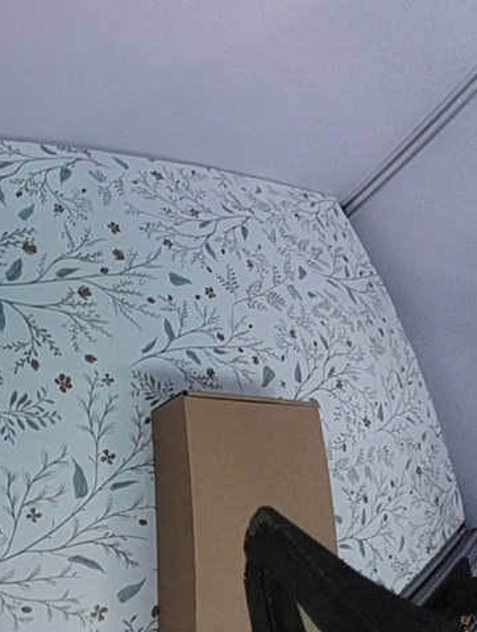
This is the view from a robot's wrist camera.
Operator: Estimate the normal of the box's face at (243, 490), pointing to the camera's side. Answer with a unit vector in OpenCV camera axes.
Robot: (0.62, -0.46, -0.64)
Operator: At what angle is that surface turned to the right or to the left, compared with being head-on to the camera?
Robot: 41° right.
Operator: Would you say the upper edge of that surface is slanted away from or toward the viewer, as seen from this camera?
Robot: Away.
